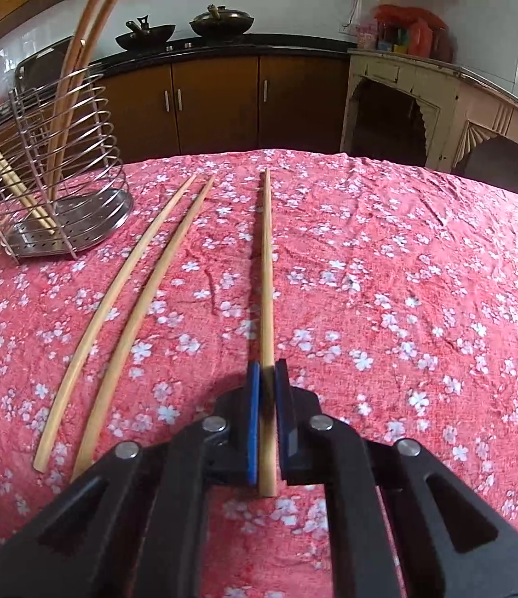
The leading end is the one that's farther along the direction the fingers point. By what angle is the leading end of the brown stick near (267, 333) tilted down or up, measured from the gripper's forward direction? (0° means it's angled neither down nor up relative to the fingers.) Up by 36 degrees
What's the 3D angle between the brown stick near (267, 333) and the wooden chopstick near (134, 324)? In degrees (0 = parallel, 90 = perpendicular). 9 degrees
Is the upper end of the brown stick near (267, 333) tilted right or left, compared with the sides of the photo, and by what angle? 0 degrees
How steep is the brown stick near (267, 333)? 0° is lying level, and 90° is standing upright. 0 degrees
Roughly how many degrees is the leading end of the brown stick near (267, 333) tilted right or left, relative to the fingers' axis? 0 degrees
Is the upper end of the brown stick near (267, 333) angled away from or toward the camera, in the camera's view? Away from the camera
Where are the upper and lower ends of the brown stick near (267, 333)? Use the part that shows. (266, 168) and (267, 496)
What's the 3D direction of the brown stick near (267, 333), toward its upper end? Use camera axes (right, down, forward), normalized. [0.02, -0.77, 0.64]
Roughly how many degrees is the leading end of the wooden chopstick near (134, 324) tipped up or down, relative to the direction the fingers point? Up by 37 degrees
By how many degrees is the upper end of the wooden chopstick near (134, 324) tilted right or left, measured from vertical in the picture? Right by 24 degrees
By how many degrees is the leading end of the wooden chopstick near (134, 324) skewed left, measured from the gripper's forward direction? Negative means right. -10
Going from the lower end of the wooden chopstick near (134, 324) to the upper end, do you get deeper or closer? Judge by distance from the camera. Deeper
